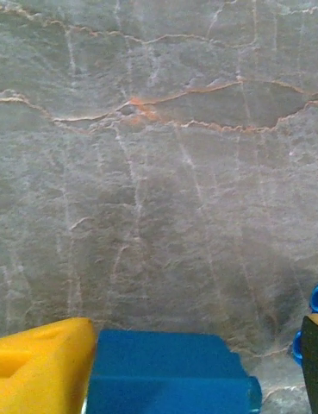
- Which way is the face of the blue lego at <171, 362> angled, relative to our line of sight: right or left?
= right
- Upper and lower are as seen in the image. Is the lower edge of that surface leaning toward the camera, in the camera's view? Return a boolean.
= true
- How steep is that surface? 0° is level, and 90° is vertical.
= 88 deg
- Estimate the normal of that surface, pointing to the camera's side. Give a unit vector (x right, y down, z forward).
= (0.09, -0.99, 0.06)
